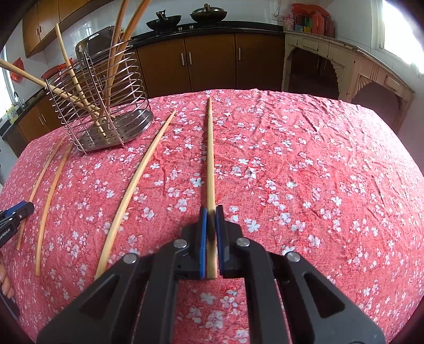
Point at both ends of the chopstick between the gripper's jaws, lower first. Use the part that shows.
[212, 279] and [209, 97]
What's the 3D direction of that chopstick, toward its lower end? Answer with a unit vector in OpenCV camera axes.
[0.01, 0.75, -0.66]
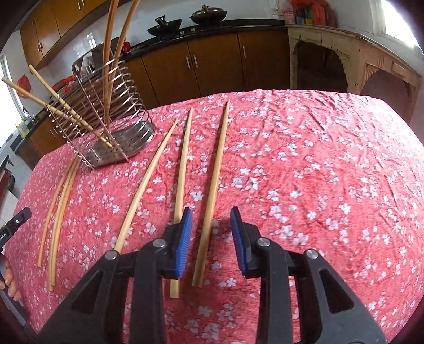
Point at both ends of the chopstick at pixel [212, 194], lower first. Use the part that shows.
[196, 286] and [228, 100]
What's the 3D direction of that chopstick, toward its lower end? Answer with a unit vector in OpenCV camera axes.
[-0.15, 0.78, -0.61]
